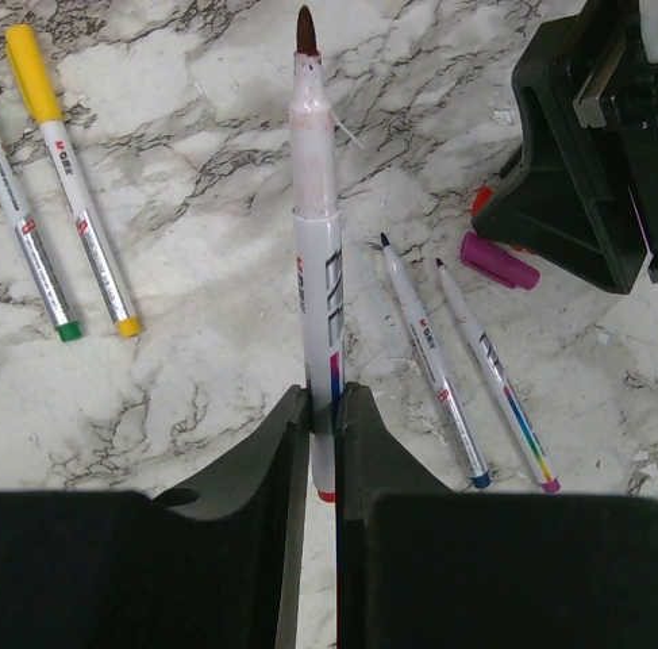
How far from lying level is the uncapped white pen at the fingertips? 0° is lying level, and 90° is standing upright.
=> 32°
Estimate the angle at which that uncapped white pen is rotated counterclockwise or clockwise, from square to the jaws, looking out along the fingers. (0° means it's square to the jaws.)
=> 0°
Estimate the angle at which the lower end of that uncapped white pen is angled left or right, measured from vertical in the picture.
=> right by 2°
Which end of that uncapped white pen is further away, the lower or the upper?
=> lower
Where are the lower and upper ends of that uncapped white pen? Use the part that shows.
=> column 326, row 502 and column 310, row 6
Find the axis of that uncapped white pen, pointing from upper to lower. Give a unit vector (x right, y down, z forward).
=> [0.02, 0.82, 0.57]
